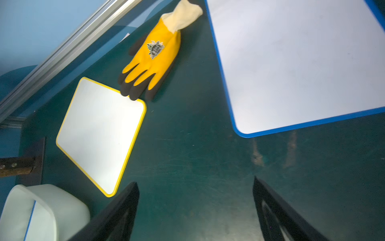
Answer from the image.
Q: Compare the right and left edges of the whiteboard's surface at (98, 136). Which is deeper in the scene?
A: the left edge
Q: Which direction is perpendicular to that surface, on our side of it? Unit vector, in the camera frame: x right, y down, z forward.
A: [-0.38, -0.18, -0.91]
